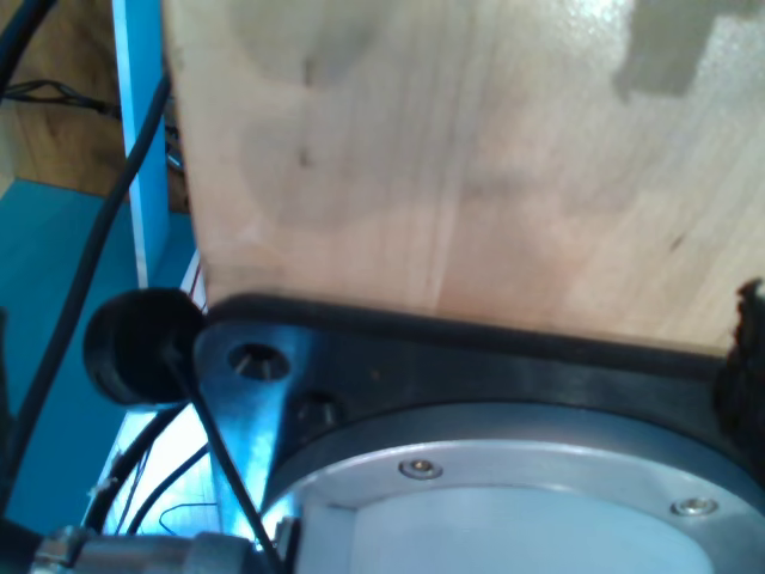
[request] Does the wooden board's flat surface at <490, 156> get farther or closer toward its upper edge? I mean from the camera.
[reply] closer
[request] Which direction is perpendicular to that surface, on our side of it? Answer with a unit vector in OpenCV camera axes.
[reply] (-0.09, 0.72, -0.68)
